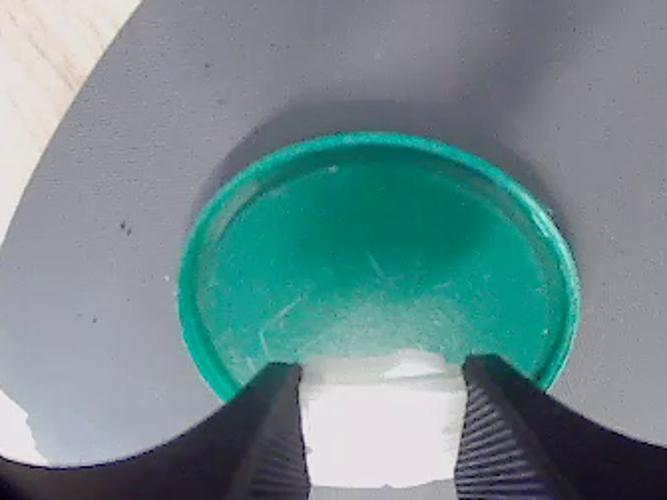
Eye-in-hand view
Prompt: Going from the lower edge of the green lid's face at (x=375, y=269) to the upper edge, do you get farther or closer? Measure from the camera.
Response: Closer

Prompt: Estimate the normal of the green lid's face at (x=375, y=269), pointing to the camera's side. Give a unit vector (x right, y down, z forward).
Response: x=-0.08, y=0.35, z=-0.93

